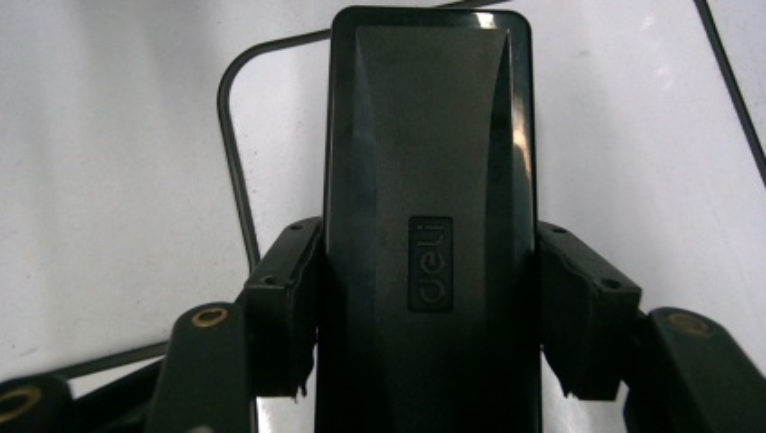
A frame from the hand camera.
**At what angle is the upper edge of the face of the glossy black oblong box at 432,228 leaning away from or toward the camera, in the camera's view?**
Away by 5°.

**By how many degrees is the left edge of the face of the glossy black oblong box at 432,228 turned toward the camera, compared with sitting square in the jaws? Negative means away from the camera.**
-1

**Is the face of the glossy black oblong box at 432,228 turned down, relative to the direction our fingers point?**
No.

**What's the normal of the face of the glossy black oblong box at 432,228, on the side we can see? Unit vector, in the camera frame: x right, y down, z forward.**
(-0.01, -0.11, -0.99)

